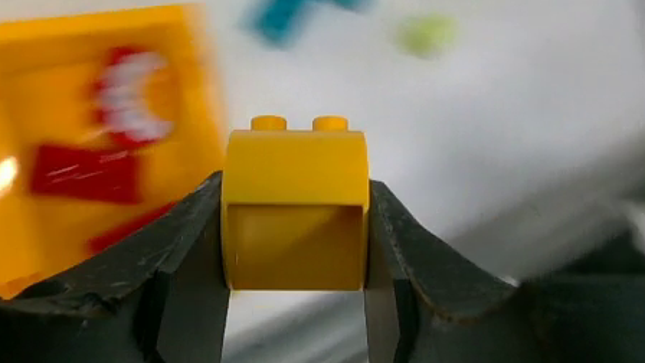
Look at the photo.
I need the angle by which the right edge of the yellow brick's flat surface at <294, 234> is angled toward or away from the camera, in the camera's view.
0 degrees.
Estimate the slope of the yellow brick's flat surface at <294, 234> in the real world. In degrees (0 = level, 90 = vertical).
35 degrees.
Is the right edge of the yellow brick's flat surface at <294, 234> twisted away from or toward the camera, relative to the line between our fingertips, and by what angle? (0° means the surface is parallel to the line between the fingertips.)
3 degrees away from the camera.
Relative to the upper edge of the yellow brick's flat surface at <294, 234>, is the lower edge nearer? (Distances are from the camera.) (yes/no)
No.
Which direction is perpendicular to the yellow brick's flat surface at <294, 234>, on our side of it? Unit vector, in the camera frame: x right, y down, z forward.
[0.05, 0.31, -0.95]
